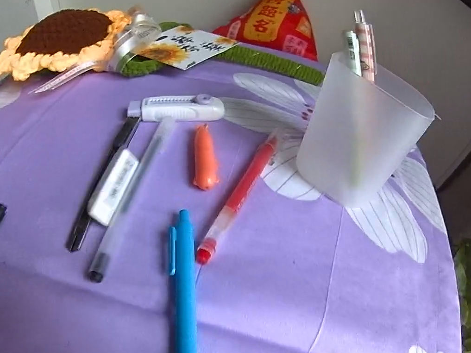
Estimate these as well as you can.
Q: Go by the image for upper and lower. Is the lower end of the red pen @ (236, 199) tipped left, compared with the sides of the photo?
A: Yes
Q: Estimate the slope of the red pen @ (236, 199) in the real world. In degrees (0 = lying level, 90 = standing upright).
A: 0°
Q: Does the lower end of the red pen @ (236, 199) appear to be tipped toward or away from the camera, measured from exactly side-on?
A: Toward
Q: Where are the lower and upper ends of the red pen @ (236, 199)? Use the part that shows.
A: (196, 263) and (275, 137)
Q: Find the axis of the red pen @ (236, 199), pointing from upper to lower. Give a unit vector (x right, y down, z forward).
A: [-0.40, 0.60, -0.69]
